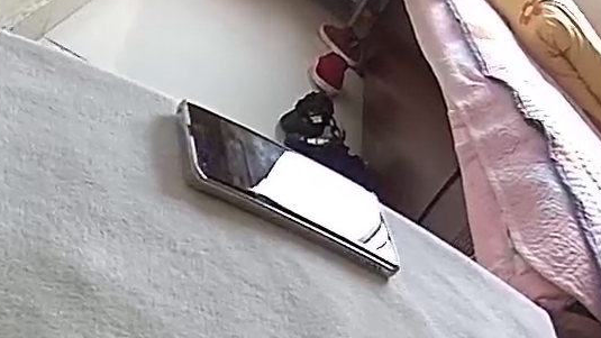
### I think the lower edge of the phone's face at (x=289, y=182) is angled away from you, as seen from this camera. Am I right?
no

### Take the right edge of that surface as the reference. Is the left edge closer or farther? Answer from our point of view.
closer

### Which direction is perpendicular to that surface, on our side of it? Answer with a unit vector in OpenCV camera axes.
[0.59, -0.68, -0.44]

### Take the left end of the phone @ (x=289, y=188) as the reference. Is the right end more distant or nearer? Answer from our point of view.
more distant

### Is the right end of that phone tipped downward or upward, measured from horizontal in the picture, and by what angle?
downward by 27°

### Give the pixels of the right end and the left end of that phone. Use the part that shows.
(x=406, y=252) and (x=168, y=132)

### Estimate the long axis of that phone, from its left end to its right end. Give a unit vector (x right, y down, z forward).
[0.80, 0.37, 0.48]

